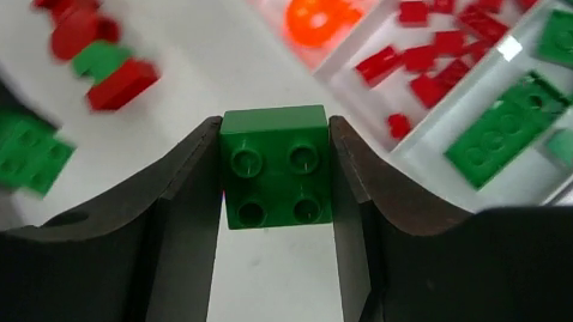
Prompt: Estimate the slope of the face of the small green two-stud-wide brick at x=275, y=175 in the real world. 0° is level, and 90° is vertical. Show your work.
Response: Normal (right, down, forward): [0.02, 0.40, -0.92]
Up: [-0.45, -0.01, -0.89]
Result: 36°

